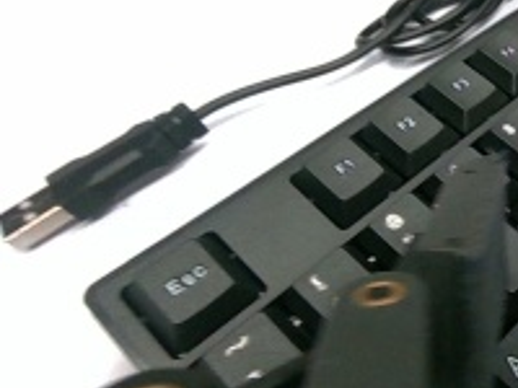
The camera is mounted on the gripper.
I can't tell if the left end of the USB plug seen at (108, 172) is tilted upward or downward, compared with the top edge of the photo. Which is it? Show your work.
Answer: Ends: left (4, 239); right (194, 116)
Result: Down
